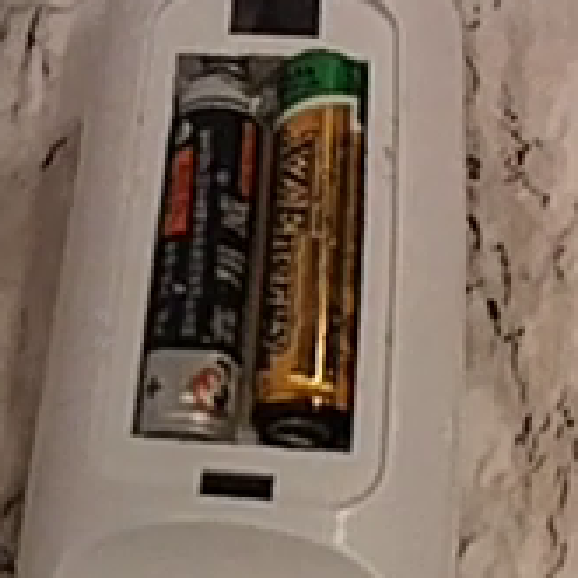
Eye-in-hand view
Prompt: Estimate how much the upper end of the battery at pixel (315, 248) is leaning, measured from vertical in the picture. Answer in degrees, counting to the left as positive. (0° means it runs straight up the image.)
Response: -5

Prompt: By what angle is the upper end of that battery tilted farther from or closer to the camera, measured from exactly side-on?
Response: farther from the camera by 27°

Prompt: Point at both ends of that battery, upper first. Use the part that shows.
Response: (329, 50) and (296, 445)

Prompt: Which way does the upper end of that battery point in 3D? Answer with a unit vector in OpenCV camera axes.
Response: x=0.09, y=-0.91, z=0.41

